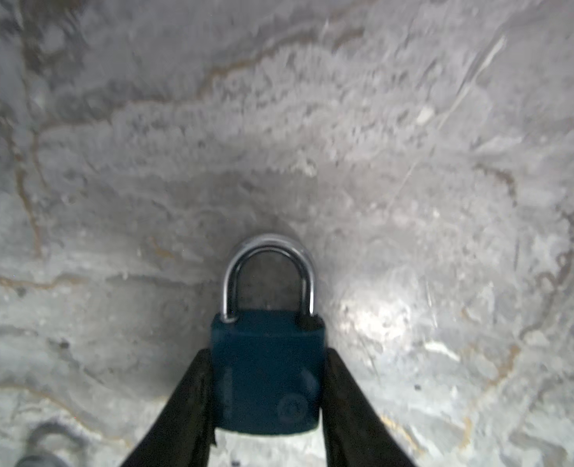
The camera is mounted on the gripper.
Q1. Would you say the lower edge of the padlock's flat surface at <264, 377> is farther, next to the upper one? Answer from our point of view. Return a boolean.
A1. true

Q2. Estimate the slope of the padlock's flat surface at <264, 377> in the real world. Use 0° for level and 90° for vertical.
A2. 8°

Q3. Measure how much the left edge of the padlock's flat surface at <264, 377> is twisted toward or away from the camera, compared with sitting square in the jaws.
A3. 2° away from the camera

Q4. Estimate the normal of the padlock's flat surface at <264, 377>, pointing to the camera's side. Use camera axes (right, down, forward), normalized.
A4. x=0.05, y=0.09, z=-0.99

